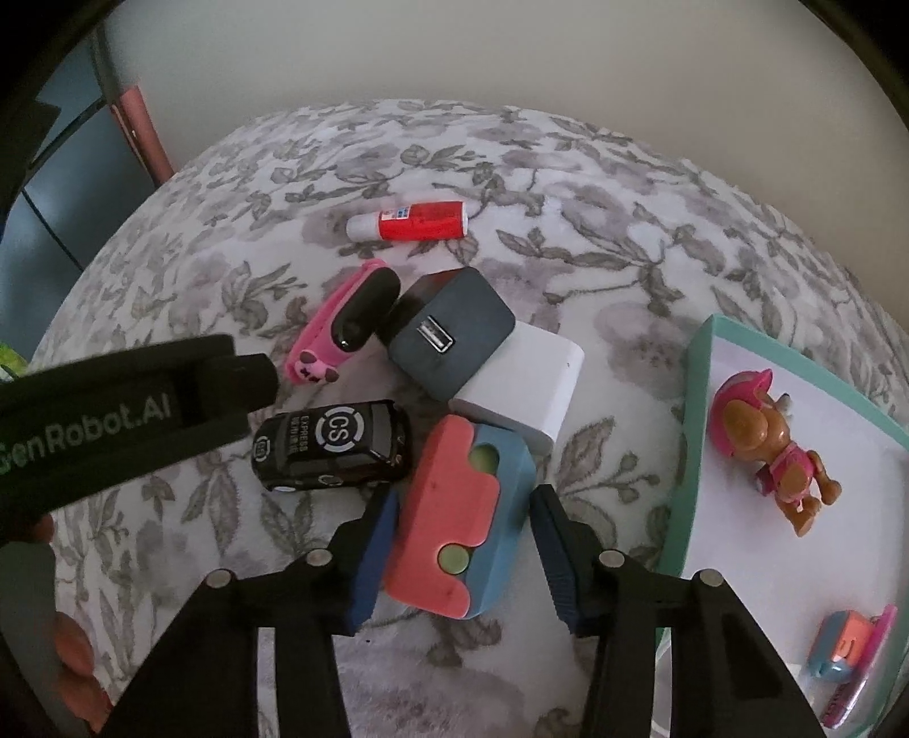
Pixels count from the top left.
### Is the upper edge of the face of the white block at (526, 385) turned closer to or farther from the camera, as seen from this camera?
farther

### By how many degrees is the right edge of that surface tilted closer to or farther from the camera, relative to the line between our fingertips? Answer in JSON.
{"direction": "closer", "degrees": 2}

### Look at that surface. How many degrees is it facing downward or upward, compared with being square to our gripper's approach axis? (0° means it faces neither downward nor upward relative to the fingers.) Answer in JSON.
{"direction": "up", "degrees": 38}

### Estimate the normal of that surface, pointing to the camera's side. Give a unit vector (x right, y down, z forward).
(-0.05, -0.47, -0.88)

